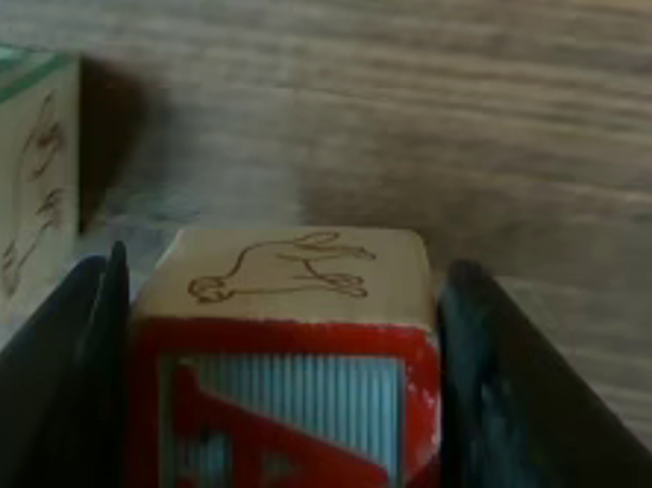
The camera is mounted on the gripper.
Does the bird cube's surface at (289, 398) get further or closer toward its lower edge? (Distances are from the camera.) Further
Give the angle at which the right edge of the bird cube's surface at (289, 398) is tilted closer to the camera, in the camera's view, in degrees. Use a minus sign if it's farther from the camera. 5
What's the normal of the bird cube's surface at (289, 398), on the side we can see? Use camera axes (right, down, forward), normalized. (-0.03, 0.27, -0.96)
